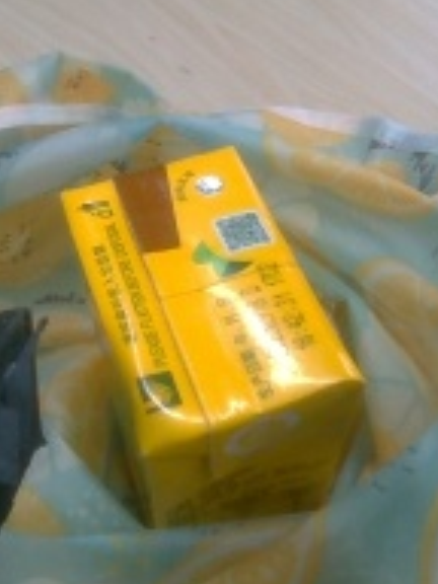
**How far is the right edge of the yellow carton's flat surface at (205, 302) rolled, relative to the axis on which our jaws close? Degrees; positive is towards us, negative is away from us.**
3

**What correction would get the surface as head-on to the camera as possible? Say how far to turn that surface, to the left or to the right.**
turn it 2° right

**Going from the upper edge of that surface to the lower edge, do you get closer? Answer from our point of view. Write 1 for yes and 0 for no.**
1

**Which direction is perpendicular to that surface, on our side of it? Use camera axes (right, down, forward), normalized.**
[-0.01, -0.59, -0.81]

